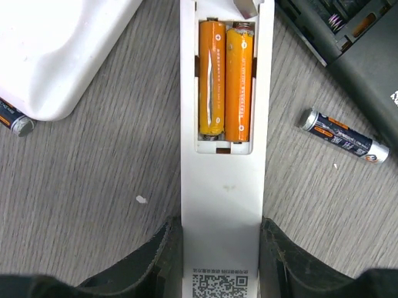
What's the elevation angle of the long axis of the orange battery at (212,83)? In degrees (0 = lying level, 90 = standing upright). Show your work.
Ends: lower (212,139); upper (212,20)
Axis, upper to lower (right, down, forward): [0.01, 0.99, 0.12]
Up: [-0.06, 0.13, -0.99]
Result: 1 degree.
